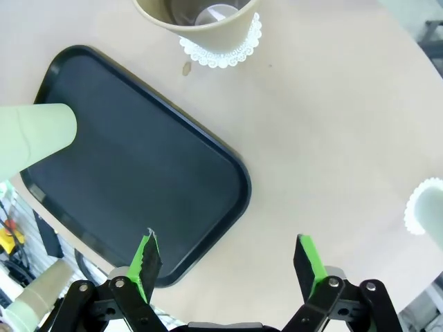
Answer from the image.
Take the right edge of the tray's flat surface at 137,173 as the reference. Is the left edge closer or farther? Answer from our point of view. farther
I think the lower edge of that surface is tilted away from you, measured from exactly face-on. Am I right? yep
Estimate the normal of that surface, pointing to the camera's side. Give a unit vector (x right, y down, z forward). (-0.10, 0.27, -0.96)
